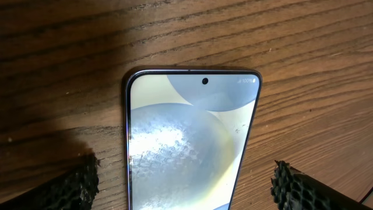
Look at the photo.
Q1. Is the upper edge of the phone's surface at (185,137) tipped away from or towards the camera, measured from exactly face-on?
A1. Towards the camera.

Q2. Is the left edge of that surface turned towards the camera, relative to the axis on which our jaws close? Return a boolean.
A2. True

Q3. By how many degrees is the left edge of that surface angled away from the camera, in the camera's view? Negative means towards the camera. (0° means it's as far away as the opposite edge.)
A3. -25

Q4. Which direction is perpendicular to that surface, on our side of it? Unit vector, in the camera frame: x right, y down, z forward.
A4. x=0.36, y=0.38, z=-0.85

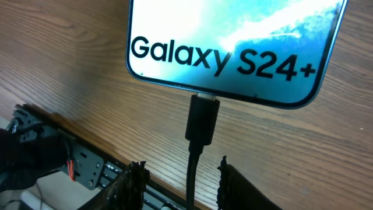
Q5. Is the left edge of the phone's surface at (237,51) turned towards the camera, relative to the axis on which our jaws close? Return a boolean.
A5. False

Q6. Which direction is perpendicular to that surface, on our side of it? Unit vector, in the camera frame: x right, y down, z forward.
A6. x=-0.30, y=0.17, z=-0.94

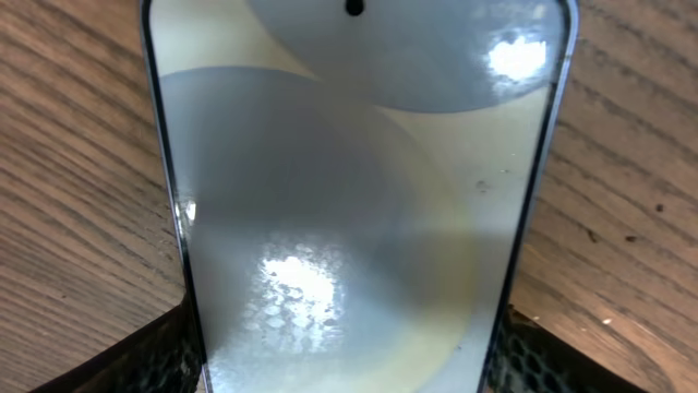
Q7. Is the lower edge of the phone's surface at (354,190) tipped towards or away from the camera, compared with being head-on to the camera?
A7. Away from the camera.

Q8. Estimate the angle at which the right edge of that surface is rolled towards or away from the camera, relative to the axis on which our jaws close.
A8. Towards the camera by 1 degree.

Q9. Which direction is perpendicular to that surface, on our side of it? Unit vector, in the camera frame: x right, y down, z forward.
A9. x=-0.03, y=0.36, z=-0.93

